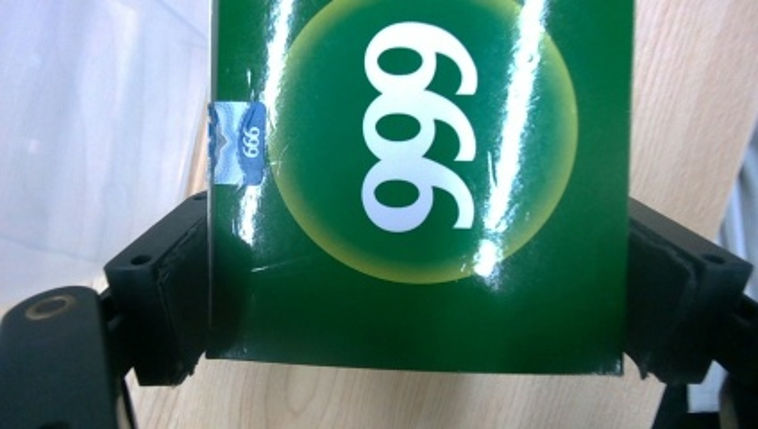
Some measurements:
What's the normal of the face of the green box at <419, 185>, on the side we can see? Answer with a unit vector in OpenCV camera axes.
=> x=-0.06, y=0.06, z=-1.00
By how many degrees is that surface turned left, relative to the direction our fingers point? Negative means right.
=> 4
